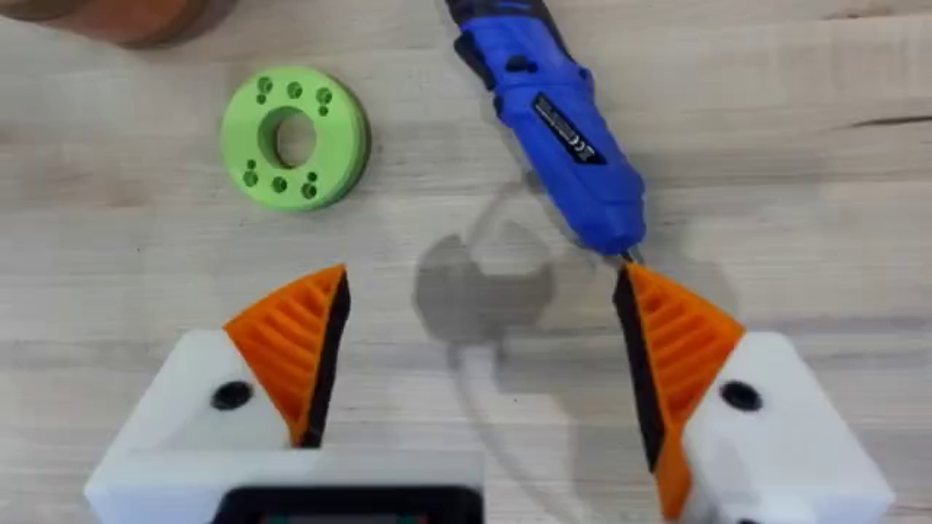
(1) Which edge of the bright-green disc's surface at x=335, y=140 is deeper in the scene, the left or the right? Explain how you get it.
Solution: Normal (right, down, forward): [-0.14, 0.08, -0.99]
Result: Left
